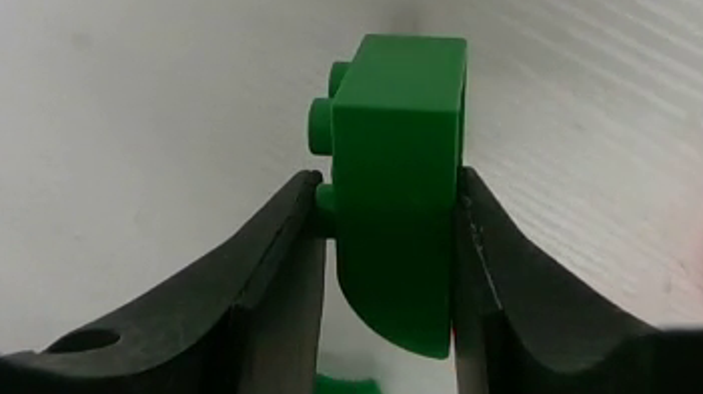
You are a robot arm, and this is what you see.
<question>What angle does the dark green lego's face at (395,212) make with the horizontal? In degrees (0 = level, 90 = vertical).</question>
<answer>8 degrees</answer>
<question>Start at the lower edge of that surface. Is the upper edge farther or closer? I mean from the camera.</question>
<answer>closer</answer>
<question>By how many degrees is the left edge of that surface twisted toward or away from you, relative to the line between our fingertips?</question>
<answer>2 degrees away</answer>
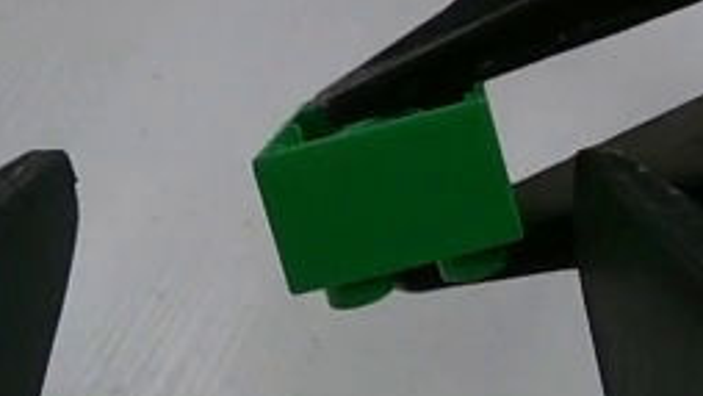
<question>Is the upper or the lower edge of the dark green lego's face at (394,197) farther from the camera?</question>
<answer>lower</answer>
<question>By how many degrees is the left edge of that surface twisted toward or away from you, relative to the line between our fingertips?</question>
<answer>3 degrees away</answer>
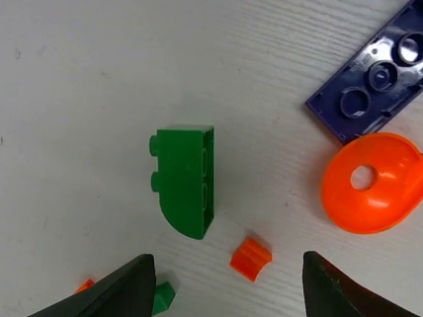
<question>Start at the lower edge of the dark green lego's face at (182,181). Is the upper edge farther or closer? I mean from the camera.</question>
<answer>closer</answer>
